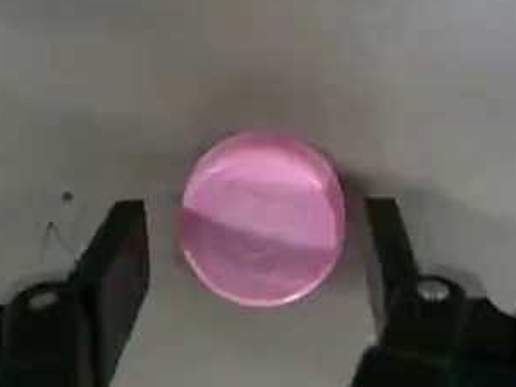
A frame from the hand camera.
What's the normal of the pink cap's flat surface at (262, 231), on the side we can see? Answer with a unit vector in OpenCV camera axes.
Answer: (-0.14, 0.34, -0.93)
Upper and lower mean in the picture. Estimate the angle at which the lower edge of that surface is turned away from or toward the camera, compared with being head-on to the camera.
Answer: 23° away from the camera
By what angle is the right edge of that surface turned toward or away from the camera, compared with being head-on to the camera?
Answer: 8° toward the camera
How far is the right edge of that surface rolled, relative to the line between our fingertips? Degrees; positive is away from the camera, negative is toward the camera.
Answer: -5
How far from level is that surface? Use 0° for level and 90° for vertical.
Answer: 3°
